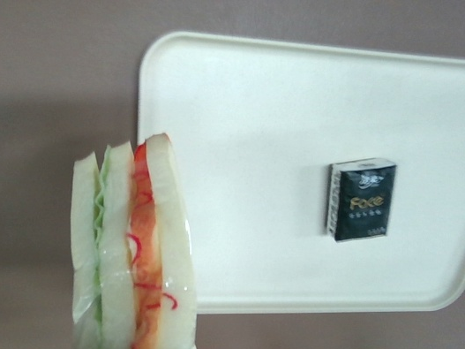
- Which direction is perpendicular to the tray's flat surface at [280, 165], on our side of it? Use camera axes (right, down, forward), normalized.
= (0.23, 0.26, -0.94)
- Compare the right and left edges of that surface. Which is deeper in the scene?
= Right.
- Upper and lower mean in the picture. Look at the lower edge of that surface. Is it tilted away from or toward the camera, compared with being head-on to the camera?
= Away.
